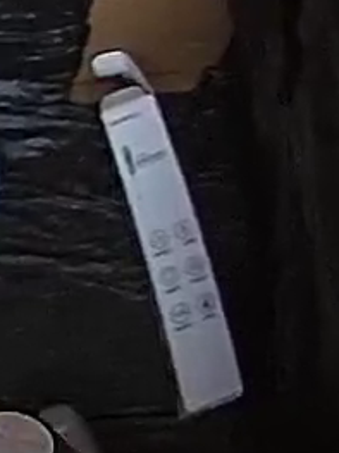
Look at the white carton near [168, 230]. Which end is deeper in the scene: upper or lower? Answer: The upper end
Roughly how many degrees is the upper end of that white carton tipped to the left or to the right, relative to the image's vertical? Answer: To the left by 17°
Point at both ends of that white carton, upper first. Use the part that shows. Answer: [106, 54] and [215, 408]
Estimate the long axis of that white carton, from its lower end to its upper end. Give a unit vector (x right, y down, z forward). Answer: [-0.35, -0.90, 0.24]
